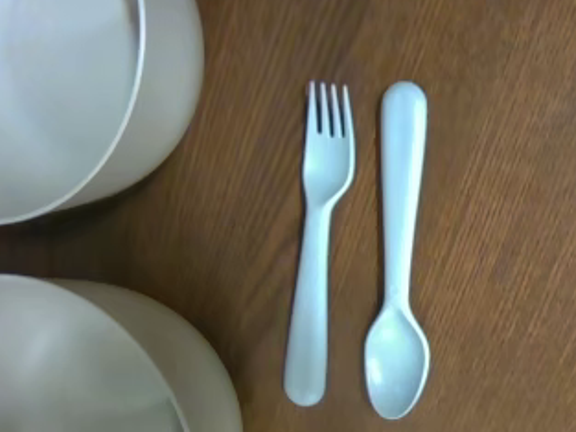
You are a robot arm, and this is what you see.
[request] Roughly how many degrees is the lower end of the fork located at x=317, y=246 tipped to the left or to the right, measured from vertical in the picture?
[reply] left by 7 deg
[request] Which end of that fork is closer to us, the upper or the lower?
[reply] upper
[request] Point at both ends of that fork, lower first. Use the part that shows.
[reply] x=297, y=405 and x=337, y=85
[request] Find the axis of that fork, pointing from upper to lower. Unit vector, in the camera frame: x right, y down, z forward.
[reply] x=-0.13, y=0.99, z=0.10
